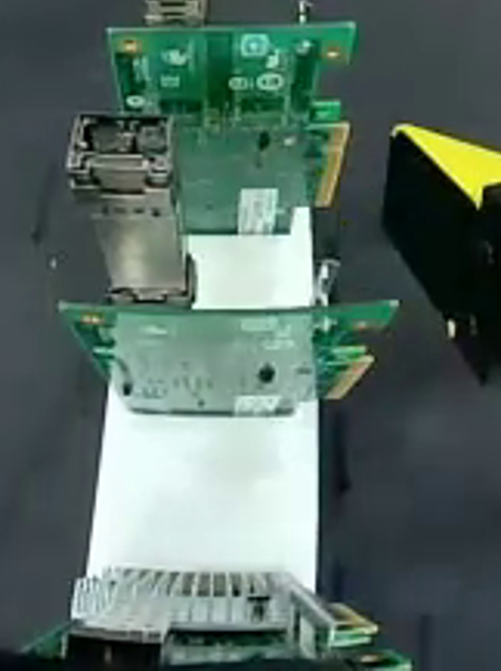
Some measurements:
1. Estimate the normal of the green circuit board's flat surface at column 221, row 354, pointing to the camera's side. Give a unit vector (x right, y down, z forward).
x=0.01, y=0.96, z=-0.29
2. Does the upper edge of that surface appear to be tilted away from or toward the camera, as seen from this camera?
Toward the camera
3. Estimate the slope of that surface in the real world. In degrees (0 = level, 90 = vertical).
89°
